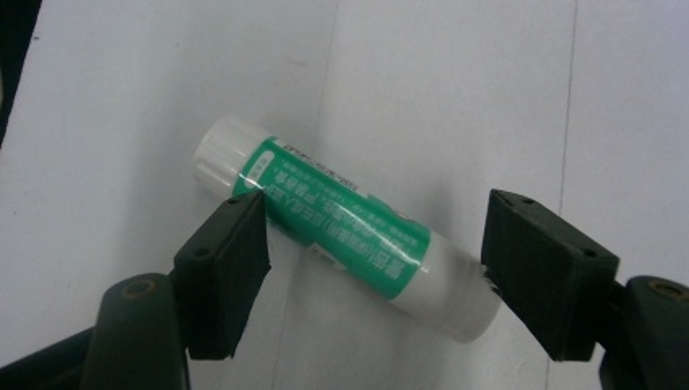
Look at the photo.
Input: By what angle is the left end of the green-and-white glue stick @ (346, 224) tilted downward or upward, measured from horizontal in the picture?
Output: 34 degrees upward.
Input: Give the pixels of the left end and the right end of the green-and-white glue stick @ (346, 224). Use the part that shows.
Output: (208, 131) and (491, 321)
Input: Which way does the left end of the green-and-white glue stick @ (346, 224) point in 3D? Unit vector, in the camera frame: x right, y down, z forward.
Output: [-0.83, -0.56, 0.04]
